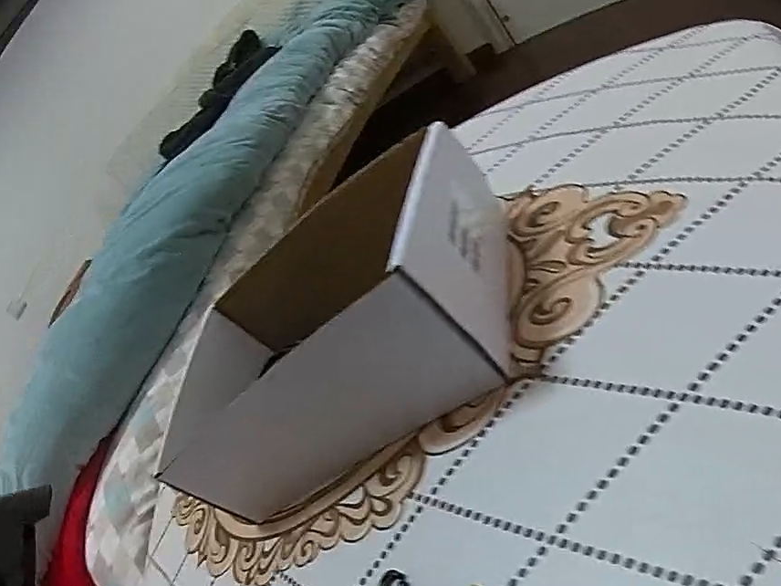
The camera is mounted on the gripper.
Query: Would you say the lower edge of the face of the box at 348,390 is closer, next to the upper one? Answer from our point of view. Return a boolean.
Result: False
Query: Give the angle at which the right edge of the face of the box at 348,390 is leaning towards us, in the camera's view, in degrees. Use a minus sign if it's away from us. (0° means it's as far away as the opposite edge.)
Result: 7
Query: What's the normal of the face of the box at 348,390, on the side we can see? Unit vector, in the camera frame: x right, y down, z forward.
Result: (-0.08, 0.65, -0.76)
